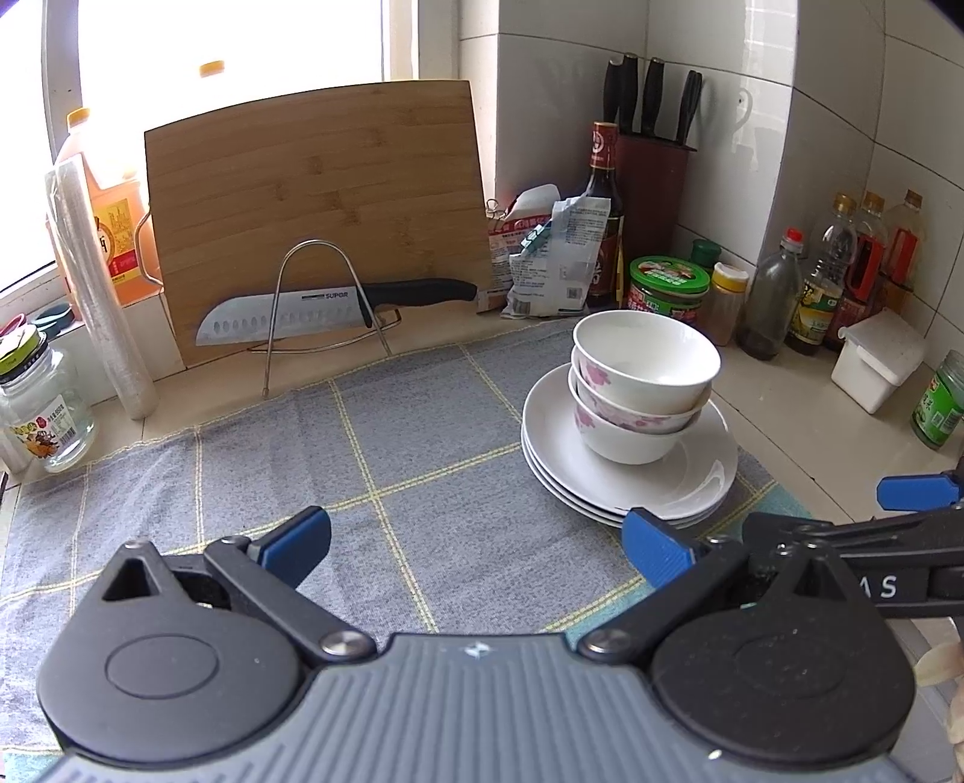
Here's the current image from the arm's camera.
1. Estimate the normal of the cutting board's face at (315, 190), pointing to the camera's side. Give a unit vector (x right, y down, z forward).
(0.44, 0.29, -0.85)
